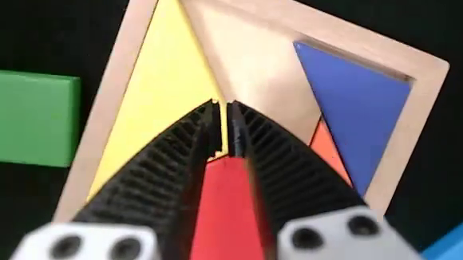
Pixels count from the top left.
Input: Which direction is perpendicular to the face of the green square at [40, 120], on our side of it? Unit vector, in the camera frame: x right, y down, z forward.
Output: (-0.04, 0.30, -0.95)
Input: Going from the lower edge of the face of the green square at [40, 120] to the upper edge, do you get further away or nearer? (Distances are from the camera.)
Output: Nearer
